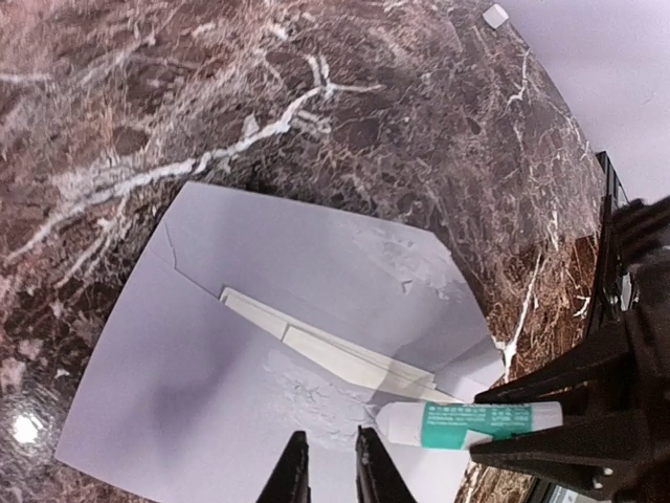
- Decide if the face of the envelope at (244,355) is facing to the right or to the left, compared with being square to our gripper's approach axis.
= To the right.
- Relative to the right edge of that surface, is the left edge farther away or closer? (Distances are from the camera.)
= Closer.
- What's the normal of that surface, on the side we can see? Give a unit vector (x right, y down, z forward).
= x=0.48, y=-0.19, z=-0.86
